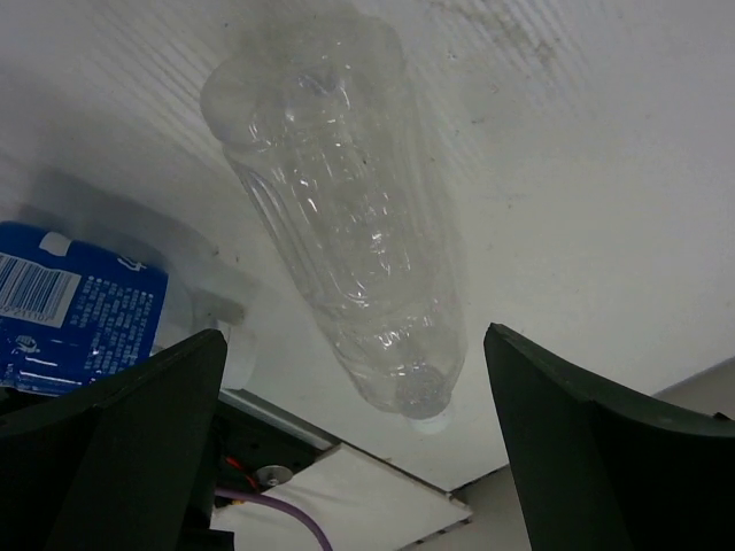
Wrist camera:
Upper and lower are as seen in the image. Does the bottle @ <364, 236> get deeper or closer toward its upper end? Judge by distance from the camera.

Closer.

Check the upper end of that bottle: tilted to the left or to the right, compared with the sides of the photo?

Left.

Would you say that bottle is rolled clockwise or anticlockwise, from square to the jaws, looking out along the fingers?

Anticlockwise.

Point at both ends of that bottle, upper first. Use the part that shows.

<302, 21> and <421, 435>

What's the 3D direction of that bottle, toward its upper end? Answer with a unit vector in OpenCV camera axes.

(-0.22, -0.73, -0.64)

